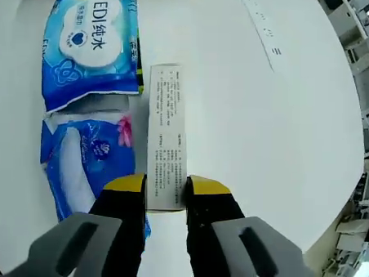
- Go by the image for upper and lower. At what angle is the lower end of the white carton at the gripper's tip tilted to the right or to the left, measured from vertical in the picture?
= 0°
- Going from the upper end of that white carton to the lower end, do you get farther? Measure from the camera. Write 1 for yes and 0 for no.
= 0
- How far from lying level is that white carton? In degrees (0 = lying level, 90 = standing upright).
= 18°
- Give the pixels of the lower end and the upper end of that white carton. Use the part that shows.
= (165,210) and (165,64)
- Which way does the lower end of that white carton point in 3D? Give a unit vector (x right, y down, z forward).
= [0.05, 0.94, -0.35]
